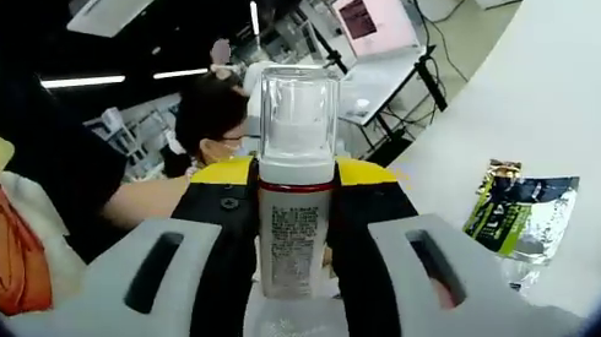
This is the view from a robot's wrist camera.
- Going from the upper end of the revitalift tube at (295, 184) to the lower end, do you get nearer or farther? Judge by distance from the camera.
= farther
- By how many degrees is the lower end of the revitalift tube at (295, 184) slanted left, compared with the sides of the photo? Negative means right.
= 4
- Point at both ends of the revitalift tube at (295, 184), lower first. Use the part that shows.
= (285, 299) and (302, 66)
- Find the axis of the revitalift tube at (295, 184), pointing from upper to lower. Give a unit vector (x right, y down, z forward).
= (-0.06, 0.93, 0.36)
